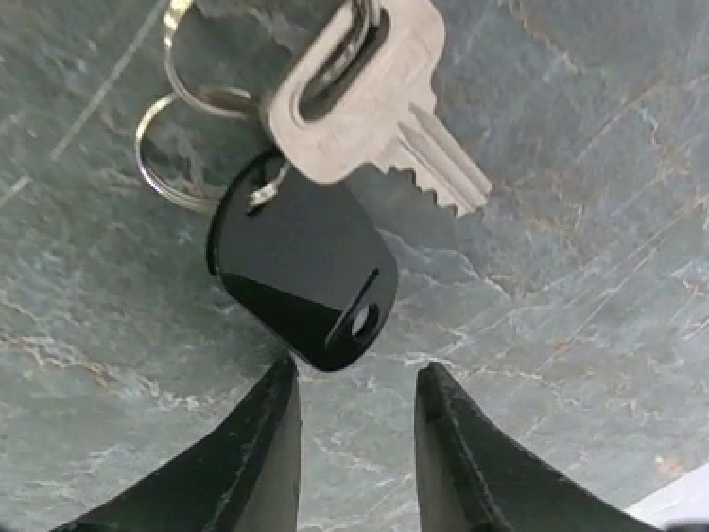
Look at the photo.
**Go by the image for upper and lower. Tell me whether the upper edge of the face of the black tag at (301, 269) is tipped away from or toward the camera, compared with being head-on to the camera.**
toward the camera

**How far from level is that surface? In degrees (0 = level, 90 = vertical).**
25°

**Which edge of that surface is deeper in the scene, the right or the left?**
the right edge

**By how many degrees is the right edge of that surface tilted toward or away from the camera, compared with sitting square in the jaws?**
45° away from the camera

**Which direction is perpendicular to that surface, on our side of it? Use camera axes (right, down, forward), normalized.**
x=0.70, y=0.43, z=-0.58

